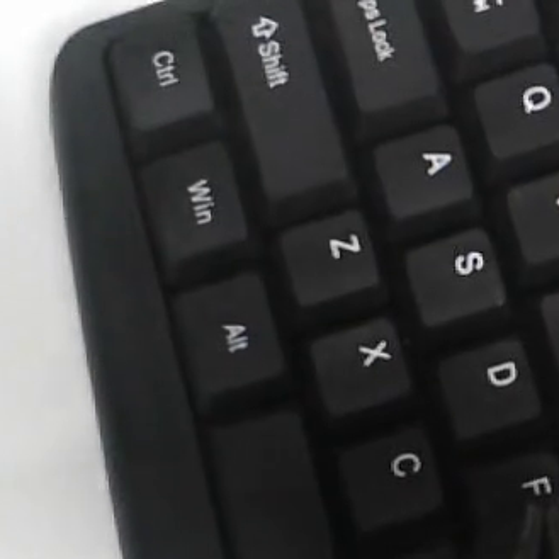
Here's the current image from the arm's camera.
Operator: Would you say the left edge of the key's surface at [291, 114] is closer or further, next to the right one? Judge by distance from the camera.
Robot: Further
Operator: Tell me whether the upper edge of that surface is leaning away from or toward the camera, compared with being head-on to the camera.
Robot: Away
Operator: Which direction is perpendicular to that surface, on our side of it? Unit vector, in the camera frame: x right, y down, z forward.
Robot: (-0.36, -0.24, -0.90)
